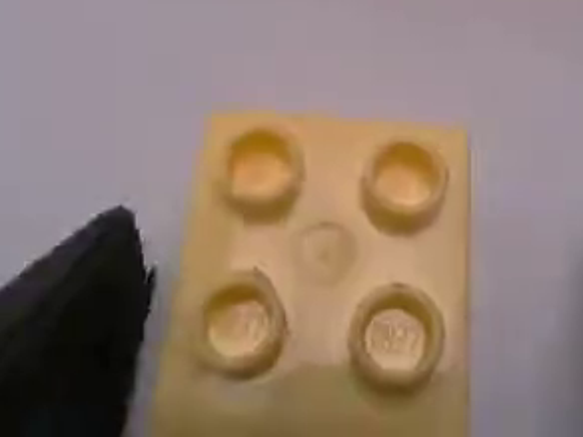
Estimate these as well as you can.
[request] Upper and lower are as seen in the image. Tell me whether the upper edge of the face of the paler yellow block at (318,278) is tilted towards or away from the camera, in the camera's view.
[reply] away
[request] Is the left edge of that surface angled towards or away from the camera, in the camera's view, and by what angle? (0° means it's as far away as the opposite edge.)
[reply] away by 2°
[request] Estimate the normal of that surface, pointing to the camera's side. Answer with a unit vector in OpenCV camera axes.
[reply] (-0.07, -0.21, -0.97)
